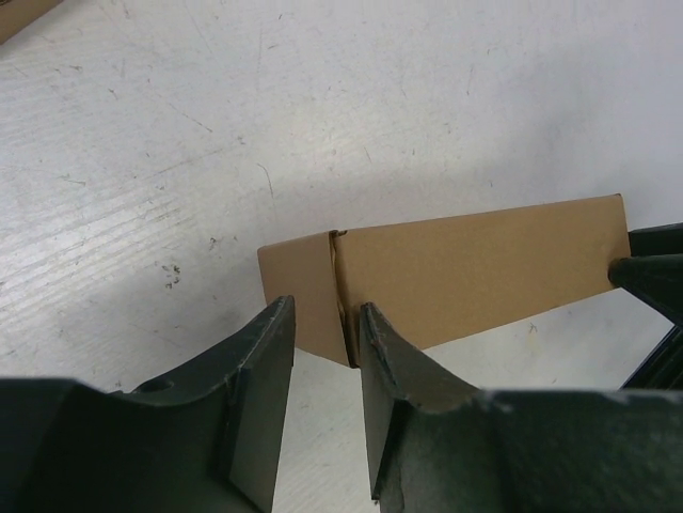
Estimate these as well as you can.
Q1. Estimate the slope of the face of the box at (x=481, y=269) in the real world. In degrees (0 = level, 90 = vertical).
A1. 1 deg.

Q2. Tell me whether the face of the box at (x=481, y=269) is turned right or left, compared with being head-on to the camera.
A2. Right.

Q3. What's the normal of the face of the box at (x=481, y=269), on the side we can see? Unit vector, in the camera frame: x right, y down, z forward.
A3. x=0.46, y=-0.04, z=-0.89

